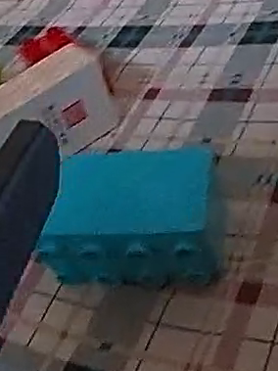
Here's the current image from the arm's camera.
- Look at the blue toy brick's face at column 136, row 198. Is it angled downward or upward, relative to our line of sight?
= Upward.
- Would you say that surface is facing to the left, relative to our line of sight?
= Yes.
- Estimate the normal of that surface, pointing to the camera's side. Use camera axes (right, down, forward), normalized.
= (-0.27, -0.63, -0.72)
